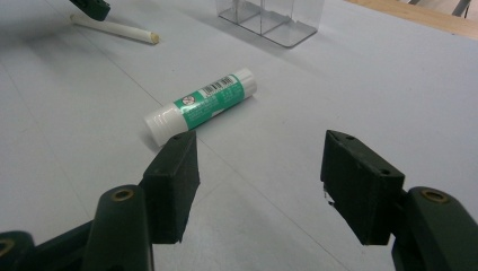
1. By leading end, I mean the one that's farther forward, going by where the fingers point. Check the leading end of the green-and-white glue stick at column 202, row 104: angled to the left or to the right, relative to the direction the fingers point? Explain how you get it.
Ends: right column 254, row 78; left column 148, row 131
Axis, left to right (right, down, forward): [0.81, -0.48, 0.34]
Fingers: [-0.01, -0.30, 0.95]
Result: Right
